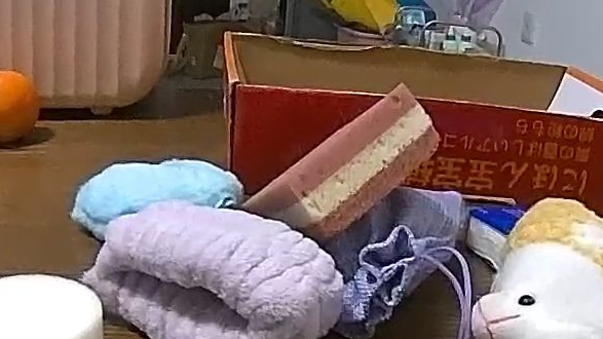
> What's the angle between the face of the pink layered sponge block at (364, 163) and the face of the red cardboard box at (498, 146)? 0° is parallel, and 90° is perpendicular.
32°
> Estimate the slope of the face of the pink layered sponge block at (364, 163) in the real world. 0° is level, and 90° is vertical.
60°
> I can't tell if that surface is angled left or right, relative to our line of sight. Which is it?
Right
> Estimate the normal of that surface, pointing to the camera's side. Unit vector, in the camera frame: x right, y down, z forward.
(0.21, -0.19, -0.96)
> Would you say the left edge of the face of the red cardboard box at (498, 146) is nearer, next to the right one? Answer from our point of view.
Yes
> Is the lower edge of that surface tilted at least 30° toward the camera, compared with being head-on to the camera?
No
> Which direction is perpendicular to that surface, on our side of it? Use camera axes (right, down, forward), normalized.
(0.11, 0.36, -0.93)
